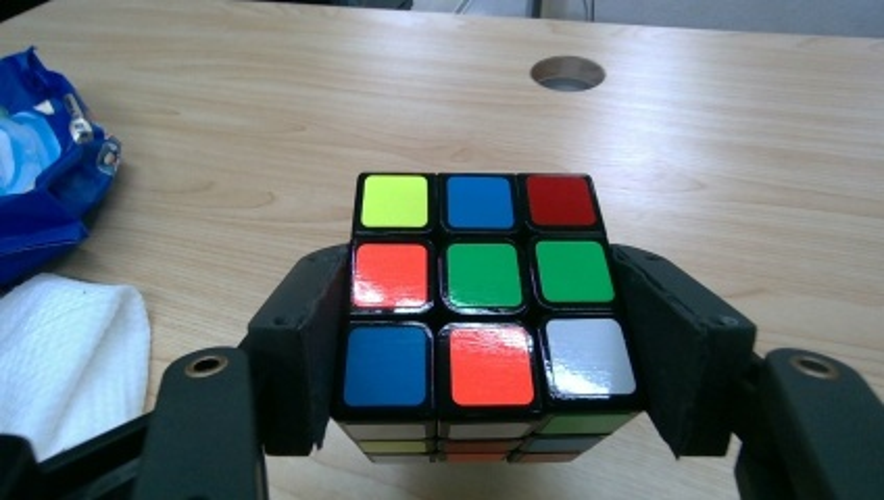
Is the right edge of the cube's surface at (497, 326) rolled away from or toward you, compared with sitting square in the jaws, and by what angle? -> 1° toward
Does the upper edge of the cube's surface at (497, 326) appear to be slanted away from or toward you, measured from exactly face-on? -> Away
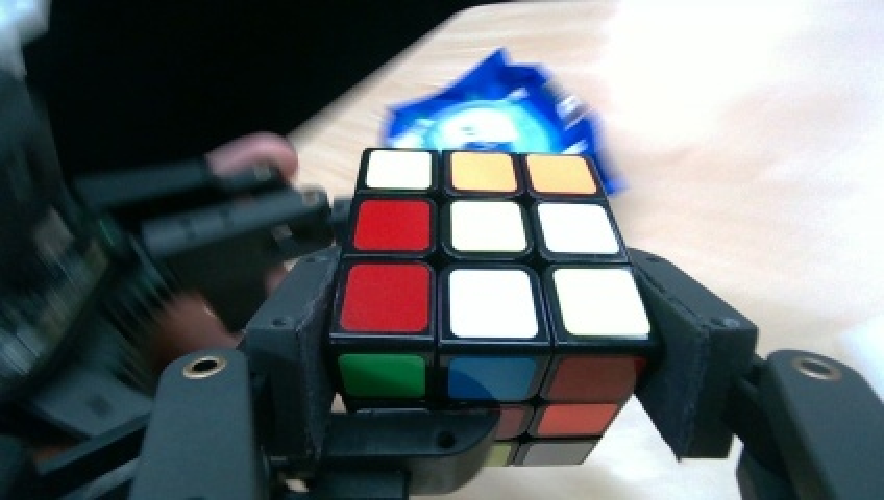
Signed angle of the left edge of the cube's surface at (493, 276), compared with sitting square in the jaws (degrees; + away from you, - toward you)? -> -2
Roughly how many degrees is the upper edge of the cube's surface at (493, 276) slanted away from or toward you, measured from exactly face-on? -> 39° away
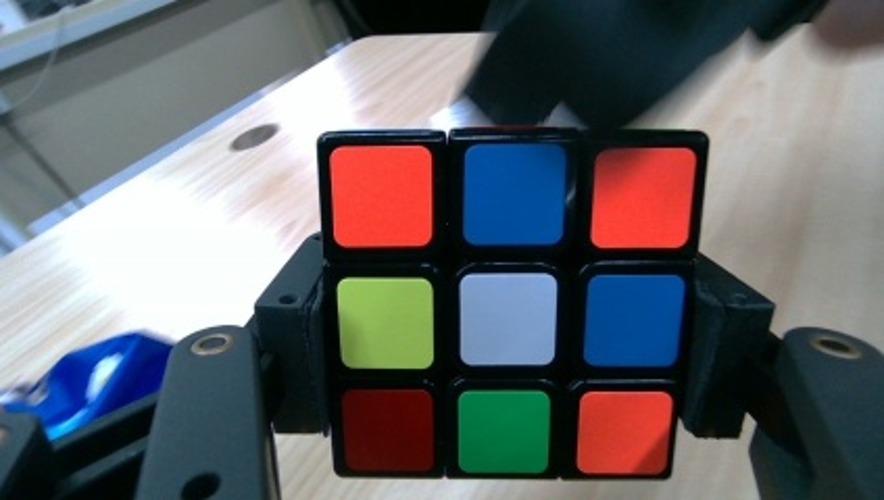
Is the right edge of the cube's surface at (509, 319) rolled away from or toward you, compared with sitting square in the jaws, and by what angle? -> 3° toward
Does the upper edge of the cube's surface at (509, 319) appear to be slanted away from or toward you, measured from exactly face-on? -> Toward
